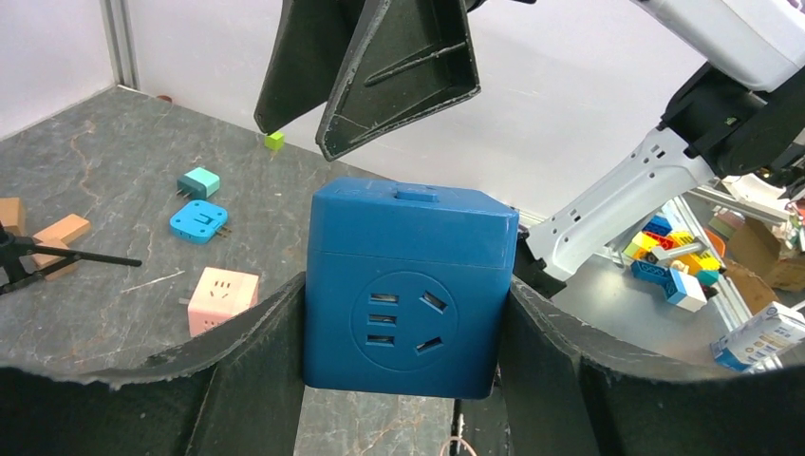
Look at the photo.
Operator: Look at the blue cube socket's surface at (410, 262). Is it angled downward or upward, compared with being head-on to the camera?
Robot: down
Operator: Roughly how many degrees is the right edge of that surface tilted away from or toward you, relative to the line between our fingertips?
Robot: 0 deg
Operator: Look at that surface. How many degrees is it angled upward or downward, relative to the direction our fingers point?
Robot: 42 deg up
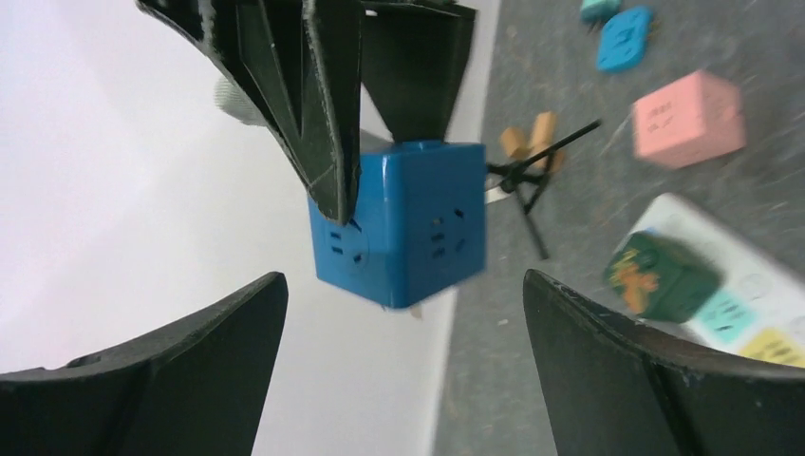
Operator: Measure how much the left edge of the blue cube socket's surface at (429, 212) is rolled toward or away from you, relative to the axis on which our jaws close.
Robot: 39 deg toward
